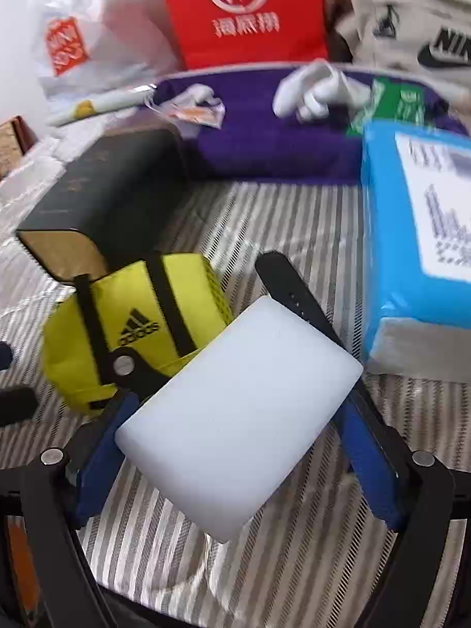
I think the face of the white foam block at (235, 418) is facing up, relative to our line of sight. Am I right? Yep
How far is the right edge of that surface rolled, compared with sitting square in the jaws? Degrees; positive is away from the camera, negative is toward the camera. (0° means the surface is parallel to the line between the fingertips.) 3
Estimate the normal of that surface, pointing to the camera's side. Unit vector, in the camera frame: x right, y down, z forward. x=0.05, y=-0.53, z=-0.84
